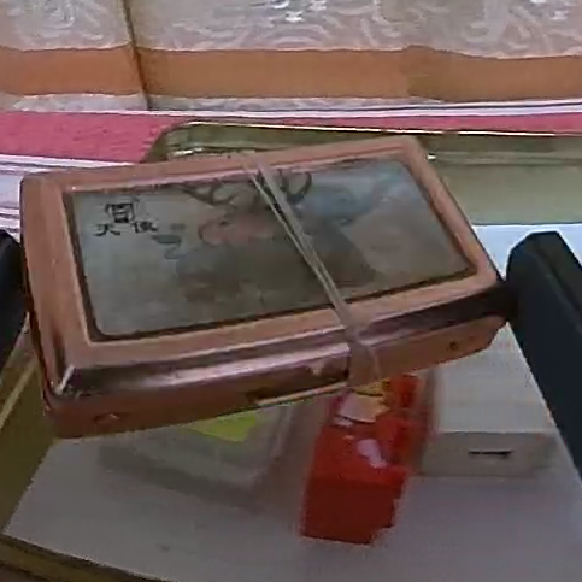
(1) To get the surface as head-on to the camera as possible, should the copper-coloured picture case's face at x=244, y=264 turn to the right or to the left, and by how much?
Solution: turn it 8 degrees to the left
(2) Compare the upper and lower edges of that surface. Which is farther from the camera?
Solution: the upper edge
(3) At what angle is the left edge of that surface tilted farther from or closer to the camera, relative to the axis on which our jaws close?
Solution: 7 degrees closer to the camera
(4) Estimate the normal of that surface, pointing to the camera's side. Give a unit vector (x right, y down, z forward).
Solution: x=0.15, y=-0.55, z=-0.82
